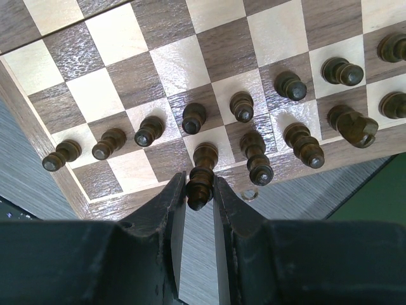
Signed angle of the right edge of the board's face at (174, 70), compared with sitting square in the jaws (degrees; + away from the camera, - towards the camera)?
-3
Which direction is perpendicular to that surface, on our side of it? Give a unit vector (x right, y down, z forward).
(-0.06, 0.42, -0.90)
